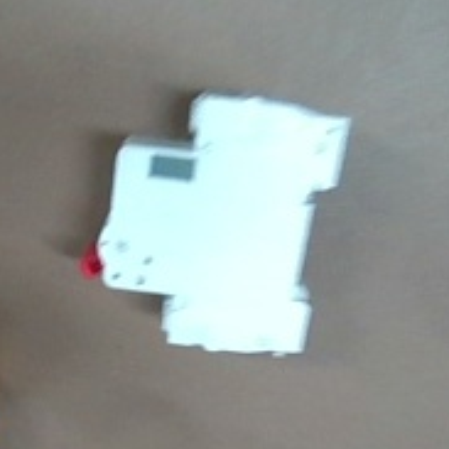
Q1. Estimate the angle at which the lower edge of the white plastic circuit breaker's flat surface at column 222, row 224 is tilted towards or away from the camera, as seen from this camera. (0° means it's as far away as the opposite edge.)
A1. 10 degrees away from the camera

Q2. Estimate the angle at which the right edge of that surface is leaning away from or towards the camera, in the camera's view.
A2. 2 degrees away from the camera

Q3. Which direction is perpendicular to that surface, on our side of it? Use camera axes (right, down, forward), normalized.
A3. x=0.04, y=0.18, z=-0.98

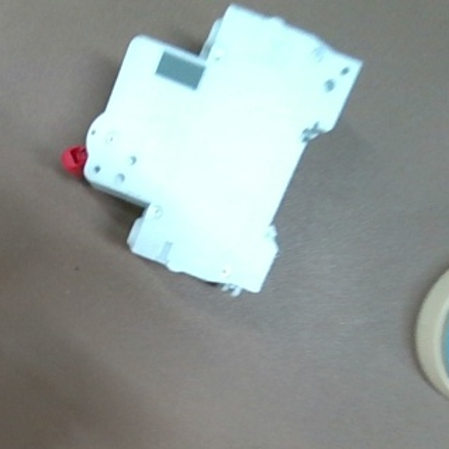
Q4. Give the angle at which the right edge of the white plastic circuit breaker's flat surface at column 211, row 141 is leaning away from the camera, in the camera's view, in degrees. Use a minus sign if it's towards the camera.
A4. 9

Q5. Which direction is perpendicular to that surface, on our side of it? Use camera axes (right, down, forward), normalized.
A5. x=0.18, y=-0.01, z=-0.98

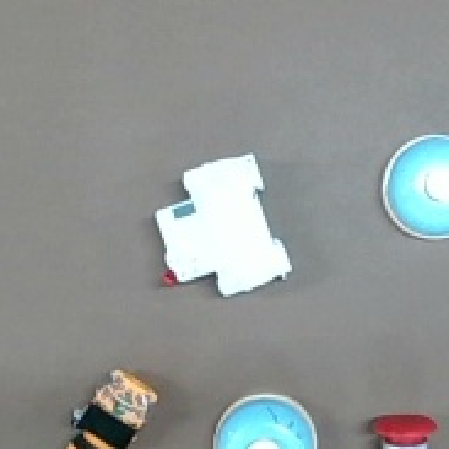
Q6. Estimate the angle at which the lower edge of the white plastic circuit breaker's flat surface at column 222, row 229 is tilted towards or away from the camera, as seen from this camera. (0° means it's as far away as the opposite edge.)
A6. 1 degree towards the camera

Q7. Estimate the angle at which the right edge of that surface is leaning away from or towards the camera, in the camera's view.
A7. 5 degrees towards the camera

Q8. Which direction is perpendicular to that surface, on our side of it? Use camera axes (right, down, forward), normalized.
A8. x=-0.08, y=-0.02, z=-1.00

